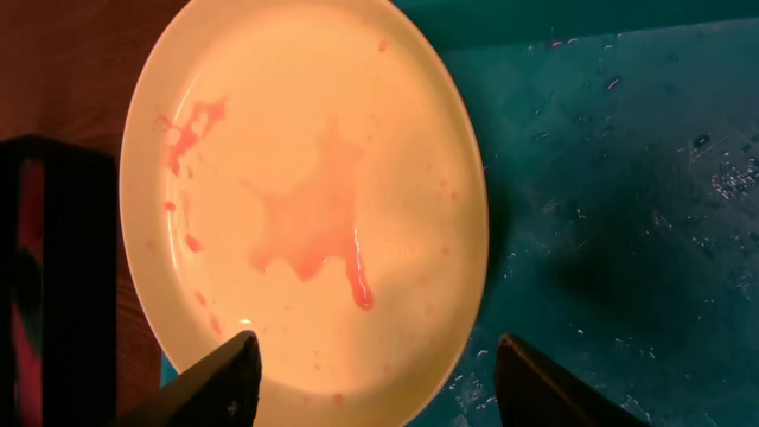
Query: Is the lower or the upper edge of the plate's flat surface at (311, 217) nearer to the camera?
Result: Upper
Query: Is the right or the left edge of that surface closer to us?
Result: Right
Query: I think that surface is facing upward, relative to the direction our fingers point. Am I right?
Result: Yes
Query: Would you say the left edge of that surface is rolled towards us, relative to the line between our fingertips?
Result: No
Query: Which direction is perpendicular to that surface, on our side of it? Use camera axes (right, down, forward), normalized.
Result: (-0.47, 0.11, -0.87)
